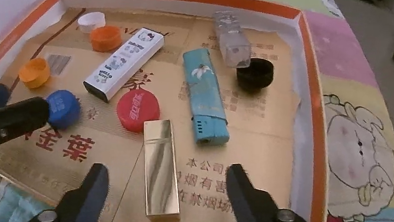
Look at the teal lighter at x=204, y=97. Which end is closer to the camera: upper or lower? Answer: Lower.
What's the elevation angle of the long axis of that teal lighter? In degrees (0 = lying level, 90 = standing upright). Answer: 3°.
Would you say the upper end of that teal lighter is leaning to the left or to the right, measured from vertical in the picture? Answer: Left.
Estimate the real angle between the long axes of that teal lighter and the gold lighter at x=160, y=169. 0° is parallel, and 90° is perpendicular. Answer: 2°.
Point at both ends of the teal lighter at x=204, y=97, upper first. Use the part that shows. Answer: x=193, y=49 and x=214, y=146
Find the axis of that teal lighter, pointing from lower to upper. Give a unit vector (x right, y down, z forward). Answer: (-0.15, -0.83, 0.54)
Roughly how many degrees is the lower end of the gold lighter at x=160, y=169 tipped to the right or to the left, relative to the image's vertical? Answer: Right by 3°.
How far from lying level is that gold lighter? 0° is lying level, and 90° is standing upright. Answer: 1°.
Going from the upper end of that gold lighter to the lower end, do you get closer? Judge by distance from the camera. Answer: Yes.
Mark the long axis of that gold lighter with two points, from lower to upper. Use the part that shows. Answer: x=163, y=218 and x=157, y=120
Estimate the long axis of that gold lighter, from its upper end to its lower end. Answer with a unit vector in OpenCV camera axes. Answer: (0.14, 0.81, -0.57)
